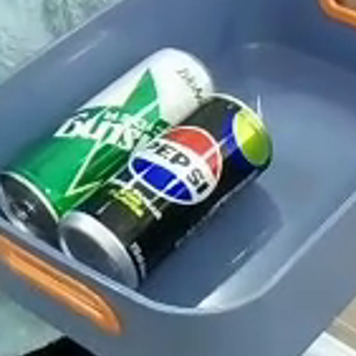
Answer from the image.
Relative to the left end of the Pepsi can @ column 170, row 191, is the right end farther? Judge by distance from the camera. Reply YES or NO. YES
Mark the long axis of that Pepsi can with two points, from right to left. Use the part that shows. column 257, row 113 and column 84, row 270
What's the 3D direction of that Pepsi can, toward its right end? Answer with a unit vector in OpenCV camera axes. (0.64, -0.58, 0.51)
